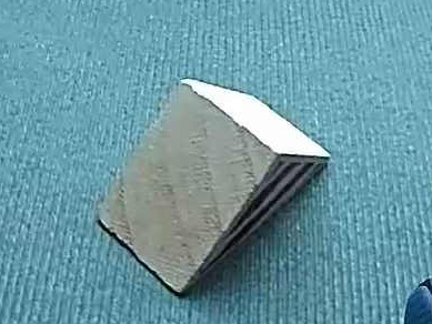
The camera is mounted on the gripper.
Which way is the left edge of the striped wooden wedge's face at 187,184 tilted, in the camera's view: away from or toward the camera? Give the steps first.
Normal (right, down, forward): (-0.43, -0.01, -0.90)
Result: Away from the camera
